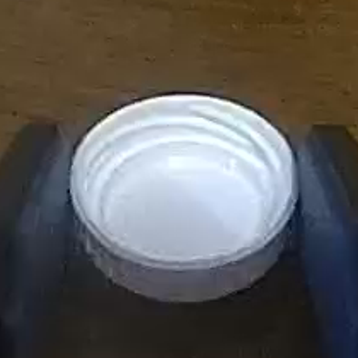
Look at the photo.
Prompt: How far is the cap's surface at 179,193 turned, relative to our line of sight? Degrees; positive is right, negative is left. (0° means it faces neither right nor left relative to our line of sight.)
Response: -3

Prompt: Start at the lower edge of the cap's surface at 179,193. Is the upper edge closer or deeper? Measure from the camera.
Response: deeper

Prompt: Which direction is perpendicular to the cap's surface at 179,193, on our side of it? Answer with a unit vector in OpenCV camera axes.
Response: [-0.05, -0.52, -0.85]

